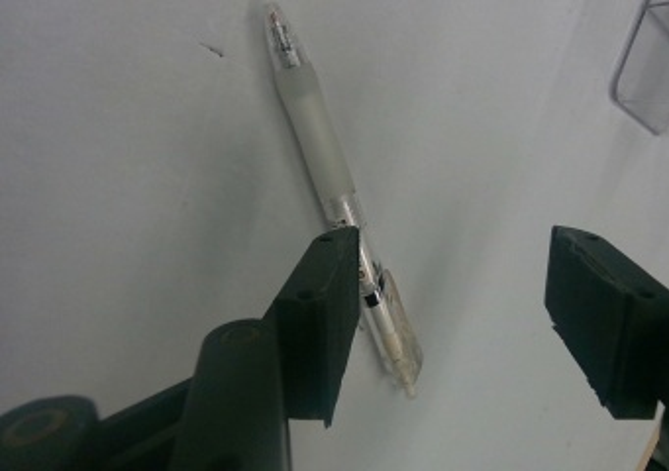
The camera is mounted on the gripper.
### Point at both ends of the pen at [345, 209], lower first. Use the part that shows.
[414, 395] and [269, 4]

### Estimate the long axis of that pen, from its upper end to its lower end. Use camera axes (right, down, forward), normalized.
(0.33, 0.85, 0.42)

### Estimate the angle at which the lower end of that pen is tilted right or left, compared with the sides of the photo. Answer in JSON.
{"direction": "right", "degrees": 20}

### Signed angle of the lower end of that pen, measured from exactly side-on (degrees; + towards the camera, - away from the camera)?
-27

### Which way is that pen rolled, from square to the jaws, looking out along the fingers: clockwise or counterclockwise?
counterclockwise

